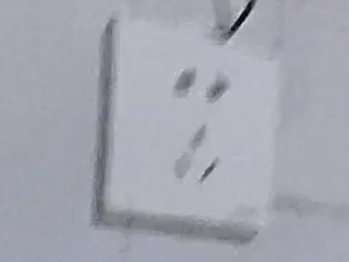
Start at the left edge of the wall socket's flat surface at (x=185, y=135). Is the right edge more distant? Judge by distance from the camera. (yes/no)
yes
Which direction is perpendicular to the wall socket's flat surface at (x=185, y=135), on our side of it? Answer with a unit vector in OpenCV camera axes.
[0.47, 0.05, -0.88]
